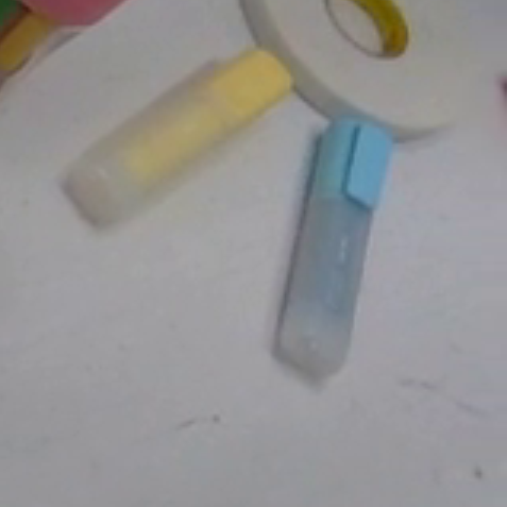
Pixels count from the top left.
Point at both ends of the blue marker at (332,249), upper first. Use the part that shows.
(364,120) and (302,375)
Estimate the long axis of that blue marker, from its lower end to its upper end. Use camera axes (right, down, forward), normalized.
x=0.18, y=-0.76, z=0.62
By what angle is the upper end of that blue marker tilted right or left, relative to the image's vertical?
14° right
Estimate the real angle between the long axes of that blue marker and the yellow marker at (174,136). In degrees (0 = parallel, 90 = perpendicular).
27°
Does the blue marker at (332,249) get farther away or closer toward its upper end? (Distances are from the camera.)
farther away
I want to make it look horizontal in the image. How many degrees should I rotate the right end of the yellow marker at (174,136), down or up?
turn it 35° down
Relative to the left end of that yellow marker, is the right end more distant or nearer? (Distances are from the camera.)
more distant
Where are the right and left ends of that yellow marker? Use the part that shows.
(279,62) and (77,205)
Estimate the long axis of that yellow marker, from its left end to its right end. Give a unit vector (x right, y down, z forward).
x=0.52, y=-0.47, z=0.71
